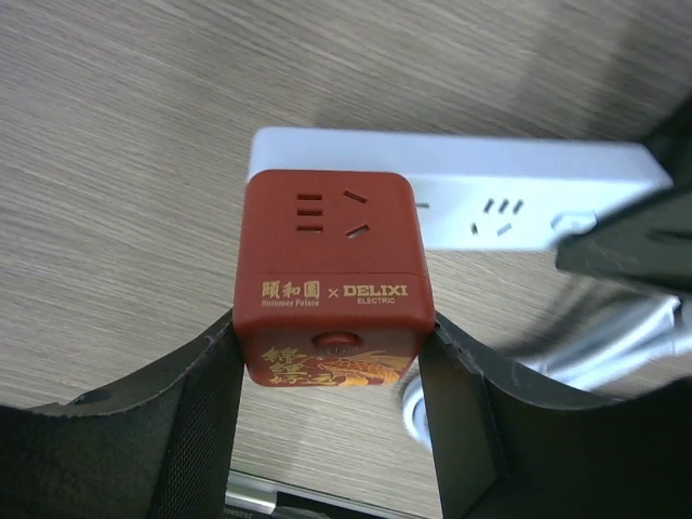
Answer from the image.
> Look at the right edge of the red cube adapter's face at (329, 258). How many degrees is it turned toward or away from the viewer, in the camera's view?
away by 3°
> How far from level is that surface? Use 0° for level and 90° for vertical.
51°
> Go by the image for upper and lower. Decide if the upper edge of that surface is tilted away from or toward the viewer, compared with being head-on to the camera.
away
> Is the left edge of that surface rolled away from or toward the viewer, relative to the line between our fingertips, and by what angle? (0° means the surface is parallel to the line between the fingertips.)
toward by 4°
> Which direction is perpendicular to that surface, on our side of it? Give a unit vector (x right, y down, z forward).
(0.08, -0.55, -0.83)
